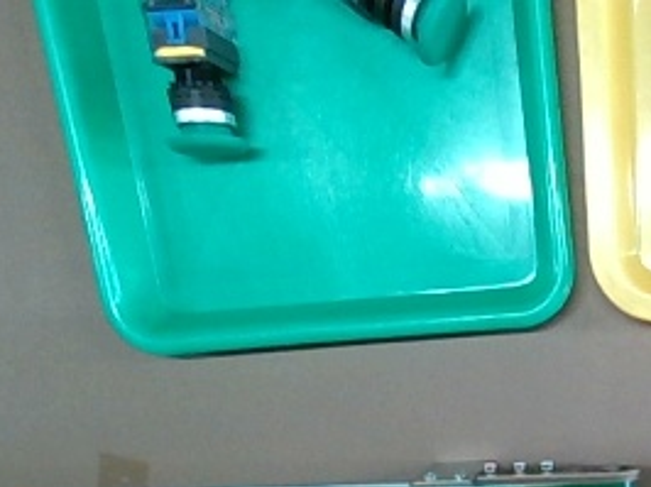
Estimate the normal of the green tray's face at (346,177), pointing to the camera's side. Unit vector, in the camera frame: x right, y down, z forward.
x=-0.34, y=-0.04, z=-0.94
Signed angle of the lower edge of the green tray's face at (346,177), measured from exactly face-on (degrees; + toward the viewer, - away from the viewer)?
6
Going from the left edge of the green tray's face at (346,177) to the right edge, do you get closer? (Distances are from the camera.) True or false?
true
